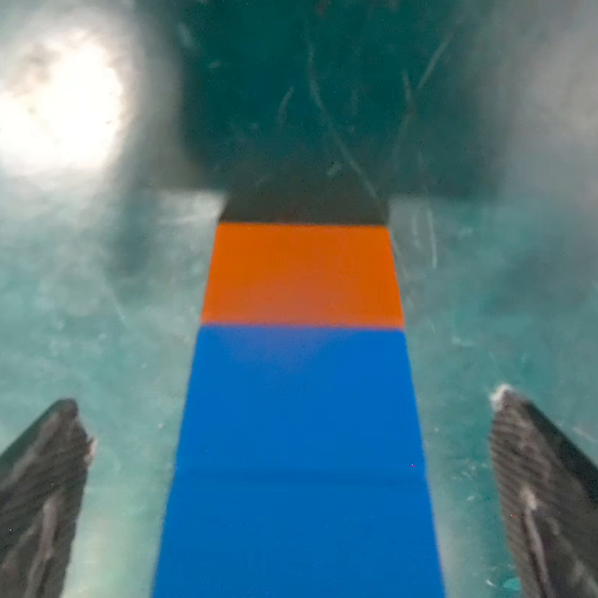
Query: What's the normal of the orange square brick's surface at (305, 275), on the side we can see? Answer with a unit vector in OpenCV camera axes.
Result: (0.05, -0.62, -0.79)
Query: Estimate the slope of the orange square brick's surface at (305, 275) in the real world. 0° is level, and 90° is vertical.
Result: 88 degrees
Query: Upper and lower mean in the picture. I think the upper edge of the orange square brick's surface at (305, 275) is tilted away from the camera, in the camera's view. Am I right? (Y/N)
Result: Y
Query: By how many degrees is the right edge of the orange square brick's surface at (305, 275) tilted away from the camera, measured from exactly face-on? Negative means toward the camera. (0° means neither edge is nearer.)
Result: 4
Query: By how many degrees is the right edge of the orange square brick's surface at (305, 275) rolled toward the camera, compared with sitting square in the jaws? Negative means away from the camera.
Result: 0
